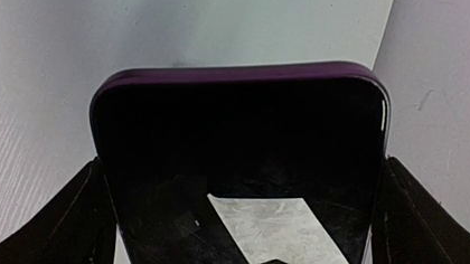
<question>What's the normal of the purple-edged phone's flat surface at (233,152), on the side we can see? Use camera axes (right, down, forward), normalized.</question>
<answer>x=-0.04, y=0.49, z=-0.87</answer>
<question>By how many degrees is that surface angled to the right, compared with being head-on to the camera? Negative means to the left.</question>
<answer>-3</answer>
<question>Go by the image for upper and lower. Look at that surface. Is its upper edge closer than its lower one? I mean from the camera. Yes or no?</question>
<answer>yes</answer>
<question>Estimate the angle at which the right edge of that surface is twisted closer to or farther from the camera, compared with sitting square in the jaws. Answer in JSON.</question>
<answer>{"direction": "closer", "degrees": 1}</answer>
